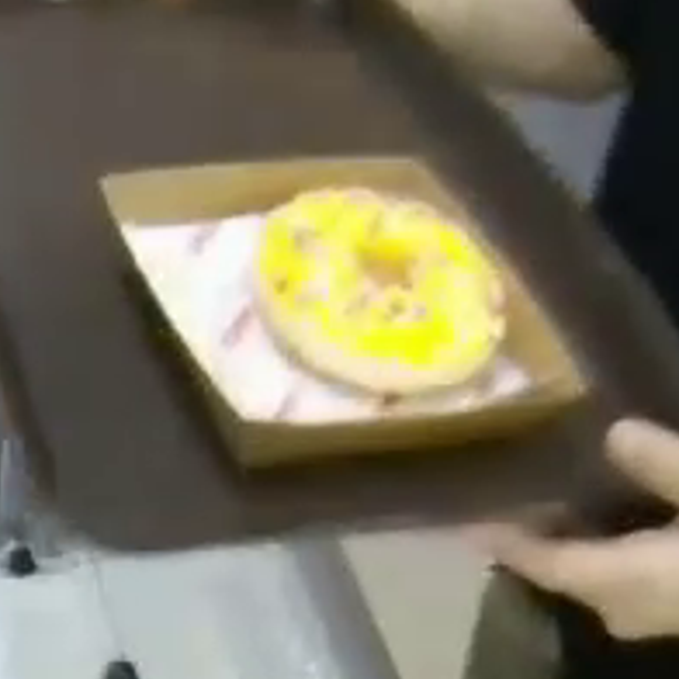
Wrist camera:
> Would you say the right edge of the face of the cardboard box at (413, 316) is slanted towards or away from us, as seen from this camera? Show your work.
Normal (right, down, forward): (0.10, -0.70, -0.71)
Result: away
